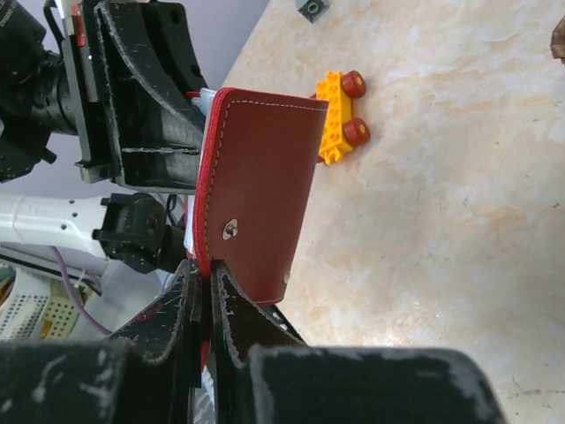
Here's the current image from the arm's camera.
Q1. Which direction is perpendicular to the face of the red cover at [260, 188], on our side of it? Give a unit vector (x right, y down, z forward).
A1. x=0.69, y=0.31, z=-0.66

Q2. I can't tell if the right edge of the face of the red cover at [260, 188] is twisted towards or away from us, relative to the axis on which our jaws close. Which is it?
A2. away from us

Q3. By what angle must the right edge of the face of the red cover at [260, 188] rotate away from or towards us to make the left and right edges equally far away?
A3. turn it 42° towards us

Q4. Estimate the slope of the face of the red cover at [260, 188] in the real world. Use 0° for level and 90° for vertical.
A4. 81°

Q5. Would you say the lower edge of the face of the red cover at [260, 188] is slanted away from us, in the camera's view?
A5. yes

